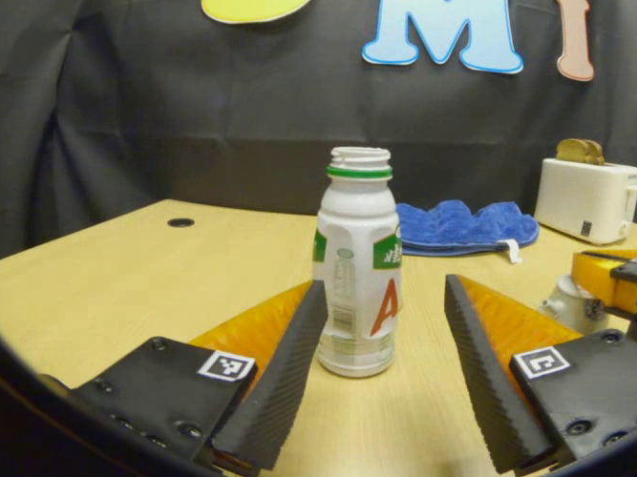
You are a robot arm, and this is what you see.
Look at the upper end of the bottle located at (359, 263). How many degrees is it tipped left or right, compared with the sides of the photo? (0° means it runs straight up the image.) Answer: 0 degrees
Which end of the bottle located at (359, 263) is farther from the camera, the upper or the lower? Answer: lower
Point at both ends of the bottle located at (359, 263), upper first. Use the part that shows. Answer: (361, 147) and (360, 377)
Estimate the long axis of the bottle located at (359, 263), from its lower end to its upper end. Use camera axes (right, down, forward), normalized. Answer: (-0.01, -0.95, -0.31)
